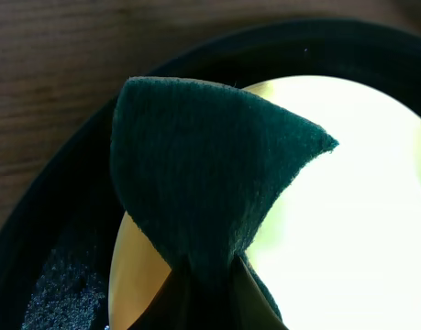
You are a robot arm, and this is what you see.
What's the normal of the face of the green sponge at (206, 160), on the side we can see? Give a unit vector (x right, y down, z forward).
(-0.04, -0.04, -1.00)
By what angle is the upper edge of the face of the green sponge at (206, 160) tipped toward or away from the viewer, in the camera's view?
3° away
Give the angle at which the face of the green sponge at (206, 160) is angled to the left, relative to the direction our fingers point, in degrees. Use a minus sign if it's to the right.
3
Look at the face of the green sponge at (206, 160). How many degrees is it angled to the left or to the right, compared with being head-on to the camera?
3° left
